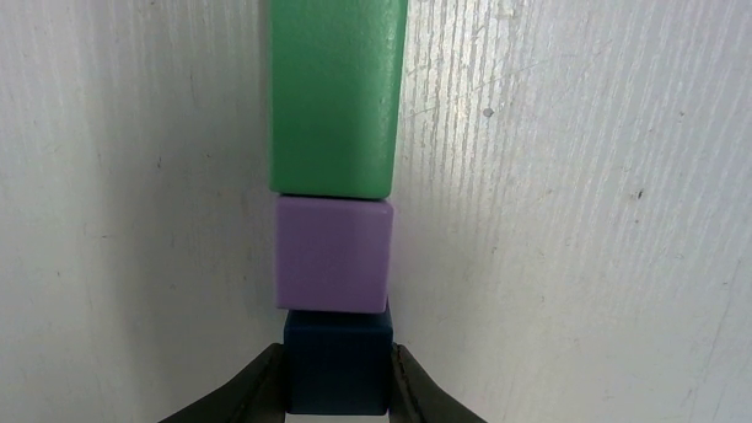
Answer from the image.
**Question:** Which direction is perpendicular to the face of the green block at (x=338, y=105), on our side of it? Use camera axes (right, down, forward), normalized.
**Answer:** [0.05, 0.23, -0.97]

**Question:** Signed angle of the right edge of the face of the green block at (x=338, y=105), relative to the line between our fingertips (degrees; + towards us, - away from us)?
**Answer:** -1

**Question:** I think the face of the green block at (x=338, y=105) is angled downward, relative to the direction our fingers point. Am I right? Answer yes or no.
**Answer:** no

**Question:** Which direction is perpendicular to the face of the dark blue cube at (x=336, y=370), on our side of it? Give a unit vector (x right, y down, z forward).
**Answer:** [0.06, 0.24, -0.97]

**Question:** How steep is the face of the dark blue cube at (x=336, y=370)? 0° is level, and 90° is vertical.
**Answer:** 1 deg

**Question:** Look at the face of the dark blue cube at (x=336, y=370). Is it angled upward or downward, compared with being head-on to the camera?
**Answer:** down

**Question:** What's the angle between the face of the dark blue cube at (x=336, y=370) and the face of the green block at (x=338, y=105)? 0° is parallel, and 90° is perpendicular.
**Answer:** 1 deg

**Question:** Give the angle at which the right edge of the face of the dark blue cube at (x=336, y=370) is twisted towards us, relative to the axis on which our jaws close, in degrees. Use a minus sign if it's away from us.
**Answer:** -2

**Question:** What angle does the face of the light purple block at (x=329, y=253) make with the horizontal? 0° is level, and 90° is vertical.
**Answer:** 1 deg

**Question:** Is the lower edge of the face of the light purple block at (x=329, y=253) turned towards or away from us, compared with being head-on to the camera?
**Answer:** away

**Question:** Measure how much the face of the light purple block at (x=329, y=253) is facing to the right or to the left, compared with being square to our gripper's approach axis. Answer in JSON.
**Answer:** {"direction": "right", "degrees": 2}

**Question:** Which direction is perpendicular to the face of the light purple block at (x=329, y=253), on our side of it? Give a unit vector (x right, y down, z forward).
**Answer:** [0.05, 0.21, -0.98]

